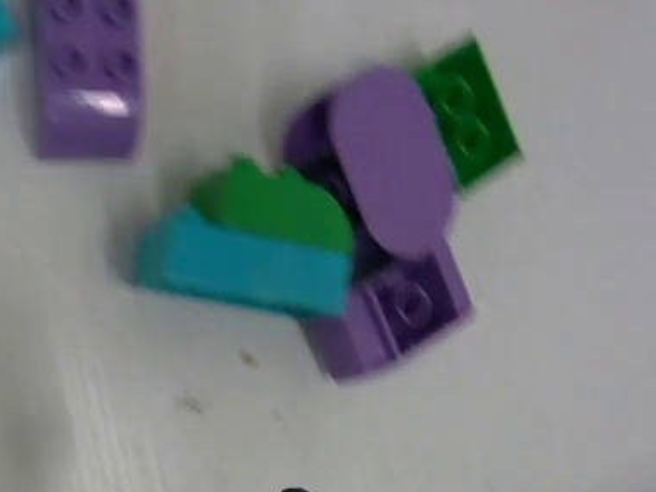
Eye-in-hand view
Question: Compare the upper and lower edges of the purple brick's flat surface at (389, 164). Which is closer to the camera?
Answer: lower

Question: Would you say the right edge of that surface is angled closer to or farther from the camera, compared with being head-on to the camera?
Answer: farther

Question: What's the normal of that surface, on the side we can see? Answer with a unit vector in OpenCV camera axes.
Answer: [0.55, -0.13, -0.83]

